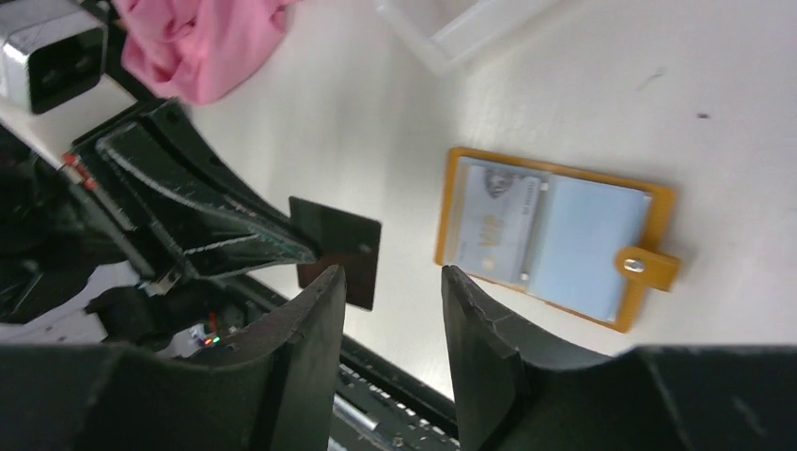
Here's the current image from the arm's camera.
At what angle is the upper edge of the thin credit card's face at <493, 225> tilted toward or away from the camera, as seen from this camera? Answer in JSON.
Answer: {"direction": "toward", "degrees": 14}
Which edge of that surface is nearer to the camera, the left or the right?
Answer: Right
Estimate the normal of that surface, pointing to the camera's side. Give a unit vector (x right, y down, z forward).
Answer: x=-0.55, y=0.22, z=-0.80
